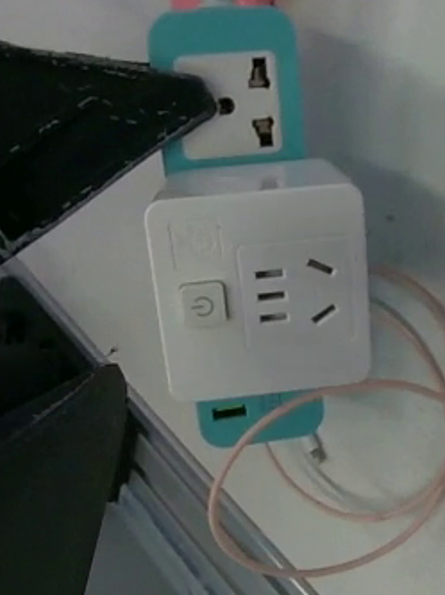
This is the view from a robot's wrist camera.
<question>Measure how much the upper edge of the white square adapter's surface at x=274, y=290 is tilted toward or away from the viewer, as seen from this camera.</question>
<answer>toward the viewer by 12 degrees</answer>
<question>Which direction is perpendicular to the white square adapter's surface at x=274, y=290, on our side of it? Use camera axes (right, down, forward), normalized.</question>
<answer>(-0.02, 0.22, -0.98)</answer>
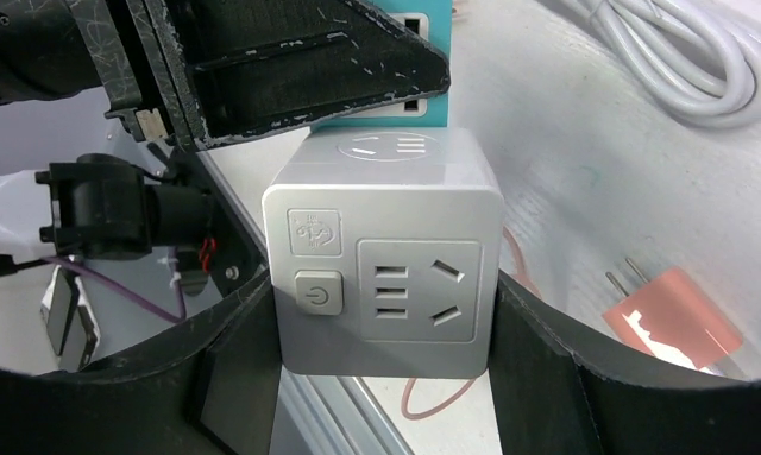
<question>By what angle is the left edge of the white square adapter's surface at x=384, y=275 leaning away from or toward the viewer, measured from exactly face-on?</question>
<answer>away from the viewer by 5 degrees</answer>
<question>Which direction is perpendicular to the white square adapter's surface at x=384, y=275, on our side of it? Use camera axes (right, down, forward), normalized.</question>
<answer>(-0.08, 0.36, -0.93)</answer>
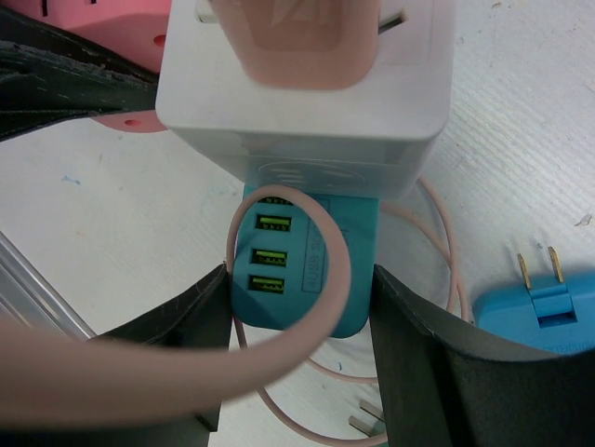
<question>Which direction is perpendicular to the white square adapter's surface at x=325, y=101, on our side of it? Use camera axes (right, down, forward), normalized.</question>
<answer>(-0.18, -0.04, -0.98)</answer>
